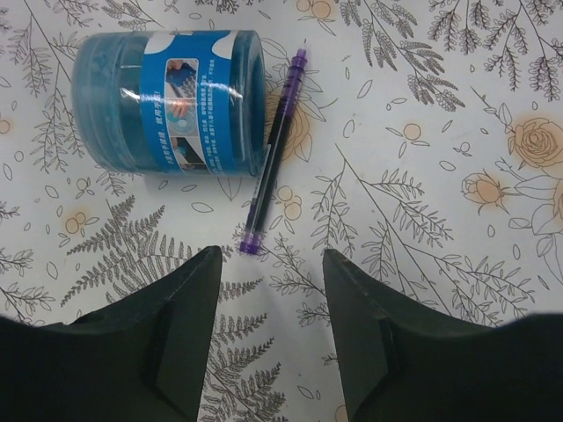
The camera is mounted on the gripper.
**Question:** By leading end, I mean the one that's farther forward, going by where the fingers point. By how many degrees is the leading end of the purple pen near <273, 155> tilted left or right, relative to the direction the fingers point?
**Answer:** Right by 17 degrees

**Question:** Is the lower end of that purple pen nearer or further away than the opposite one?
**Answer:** Nearer

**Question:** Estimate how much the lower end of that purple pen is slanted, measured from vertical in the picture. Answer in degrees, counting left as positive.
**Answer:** 15

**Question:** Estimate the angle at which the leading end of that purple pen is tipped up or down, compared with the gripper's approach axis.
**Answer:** Up by 34 degrees

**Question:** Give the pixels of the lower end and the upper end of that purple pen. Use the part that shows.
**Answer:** <248, 253> and <301, 48>

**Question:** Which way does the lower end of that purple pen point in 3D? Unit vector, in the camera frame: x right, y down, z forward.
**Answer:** x=-0.25, y=0.96, z=-0.12

